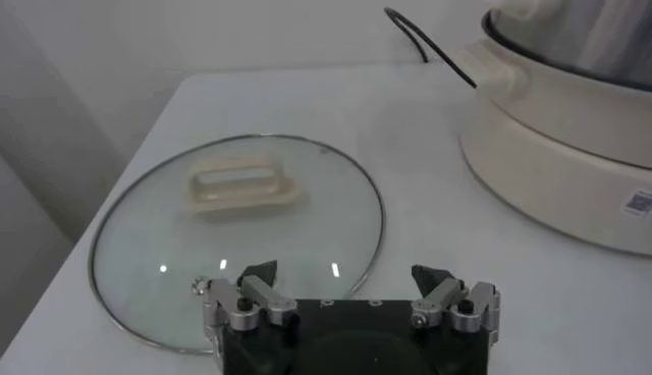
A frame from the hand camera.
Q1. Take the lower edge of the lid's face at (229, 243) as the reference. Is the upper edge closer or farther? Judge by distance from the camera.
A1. farther

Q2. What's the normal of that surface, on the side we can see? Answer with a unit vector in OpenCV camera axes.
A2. [-0.01, -0.74, -0.67]

